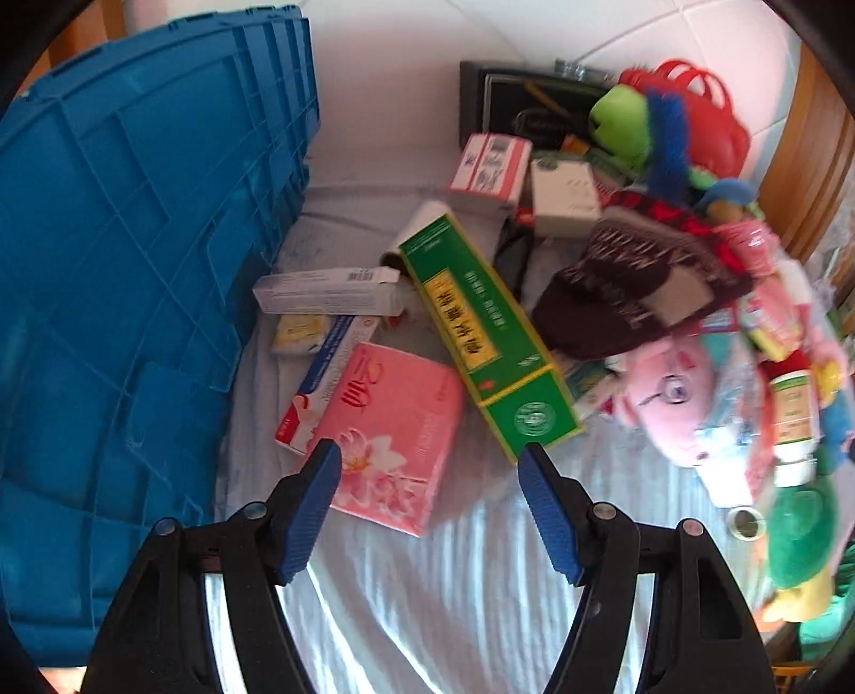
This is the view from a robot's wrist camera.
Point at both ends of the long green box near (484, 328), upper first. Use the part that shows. (411, 214) and (549, 447)
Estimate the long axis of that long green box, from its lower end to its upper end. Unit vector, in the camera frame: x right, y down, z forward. (-0.40, -0.81, 0.43)
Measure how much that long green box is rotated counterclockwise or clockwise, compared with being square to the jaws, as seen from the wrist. counterclockwise by 30°
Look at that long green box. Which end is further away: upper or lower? upper
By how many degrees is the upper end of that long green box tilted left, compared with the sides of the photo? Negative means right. 31
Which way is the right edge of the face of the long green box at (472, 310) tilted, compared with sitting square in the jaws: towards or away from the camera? towards
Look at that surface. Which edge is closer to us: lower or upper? lower
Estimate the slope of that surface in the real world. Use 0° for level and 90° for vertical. 29°
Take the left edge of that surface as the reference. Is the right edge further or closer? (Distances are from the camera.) closer
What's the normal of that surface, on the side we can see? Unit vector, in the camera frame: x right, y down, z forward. (-0.43, -0.28, -0.86)
